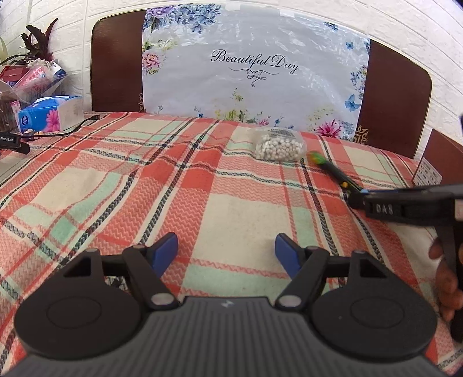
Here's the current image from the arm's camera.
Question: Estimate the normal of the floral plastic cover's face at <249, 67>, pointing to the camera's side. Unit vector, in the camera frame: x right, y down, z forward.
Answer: [-0.12, 0.52, -0.85]

